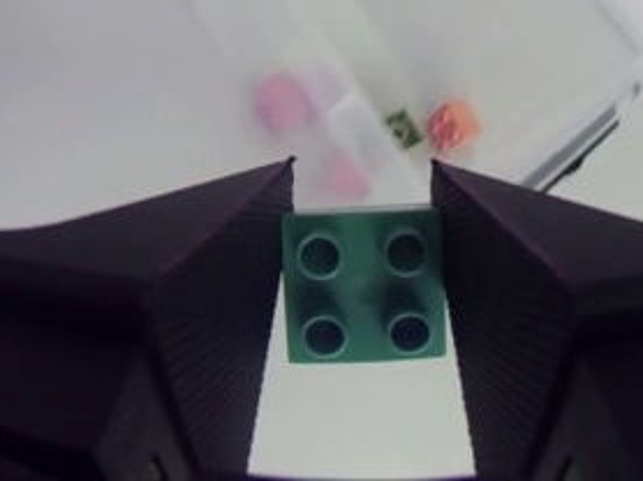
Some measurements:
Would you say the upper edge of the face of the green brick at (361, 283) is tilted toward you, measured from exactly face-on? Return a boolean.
true
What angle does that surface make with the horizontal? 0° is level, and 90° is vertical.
30 deg
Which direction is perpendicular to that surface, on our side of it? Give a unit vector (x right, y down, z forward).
x=-0.07, y=0.22, z=-0.97
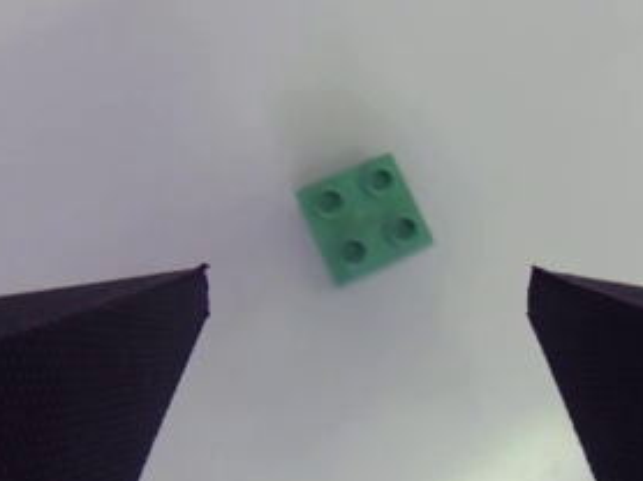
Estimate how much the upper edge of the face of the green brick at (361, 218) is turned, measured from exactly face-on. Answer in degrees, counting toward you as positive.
-9
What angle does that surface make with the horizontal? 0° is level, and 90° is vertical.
1 deg
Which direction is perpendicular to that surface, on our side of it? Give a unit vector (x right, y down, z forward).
x=-0.01, y=-0.11, z=-0.99
